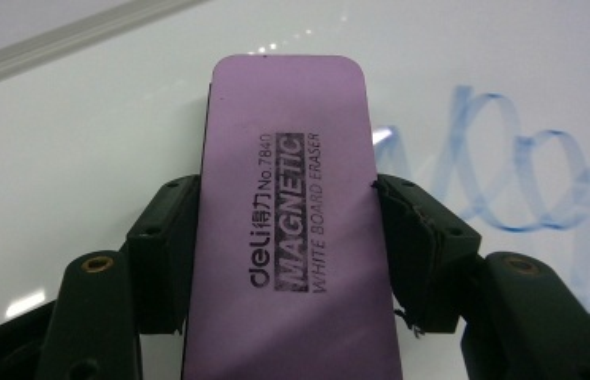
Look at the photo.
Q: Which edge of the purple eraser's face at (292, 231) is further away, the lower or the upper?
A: upper
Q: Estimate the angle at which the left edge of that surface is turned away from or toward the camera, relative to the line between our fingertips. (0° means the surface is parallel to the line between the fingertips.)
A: 1° away
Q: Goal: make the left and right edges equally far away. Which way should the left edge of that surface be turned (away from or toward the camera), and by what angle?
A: turn it 5° away from the camera
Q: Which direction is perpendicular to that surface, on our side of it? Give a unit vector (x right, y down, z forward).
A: [0.10, -0.36, -0.93]
